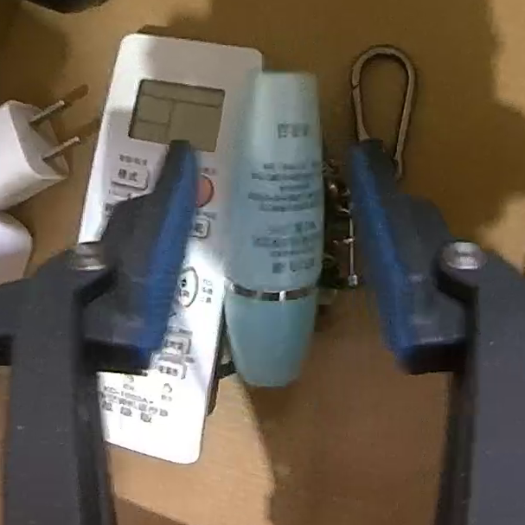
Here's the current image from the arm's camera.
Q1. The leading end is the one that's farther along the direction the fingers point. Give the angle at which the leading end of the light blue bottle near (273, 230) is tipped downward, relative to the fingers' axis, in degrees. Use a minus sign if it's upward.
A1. -60

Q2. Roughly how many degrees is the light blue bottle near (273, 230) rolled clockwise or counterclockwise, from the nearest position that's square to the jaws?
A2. CW by 2 degrees

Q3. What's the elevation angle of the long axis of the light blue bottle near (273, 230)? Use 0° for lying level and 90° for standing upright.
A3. 1 degree

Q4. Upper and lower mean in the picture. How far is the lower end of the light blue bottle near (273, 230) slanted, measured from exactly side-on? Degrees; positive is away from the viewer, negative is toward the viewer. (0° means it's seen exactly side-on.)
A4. 8

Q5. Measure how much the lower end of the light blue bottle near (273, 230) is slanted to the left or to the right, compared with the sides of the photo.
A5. Left by 2 degrees

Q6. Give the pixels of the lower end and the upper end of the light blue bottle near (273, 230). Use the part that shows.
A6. (267, 386) and (278, 72)

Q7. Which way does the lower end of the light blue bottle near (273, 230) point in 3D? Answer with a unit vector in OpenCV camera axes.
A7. x=-0.03, y=0.98, z=0.19

